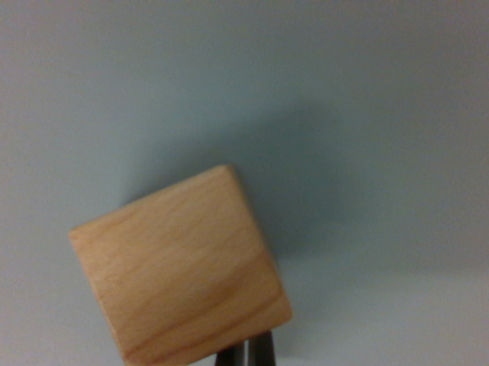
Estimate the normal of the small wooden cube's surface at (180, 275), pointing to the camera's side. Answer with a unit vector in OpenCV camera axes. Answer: [0.01, 0.05, -1.00]
